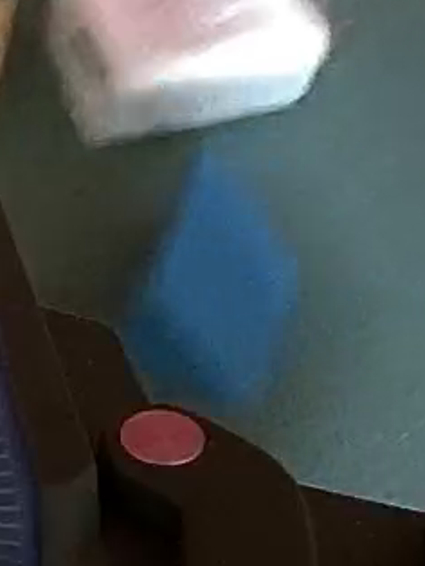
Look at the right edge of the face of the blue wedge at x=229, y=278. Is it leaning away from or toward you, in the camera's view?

away from me

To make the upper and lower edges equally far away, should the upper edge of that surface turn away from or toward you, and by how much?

turn it 1° toward me

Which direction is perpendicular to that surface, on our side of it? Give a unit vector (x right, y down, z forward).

x=0.87, y=-0.01, z=-0.49

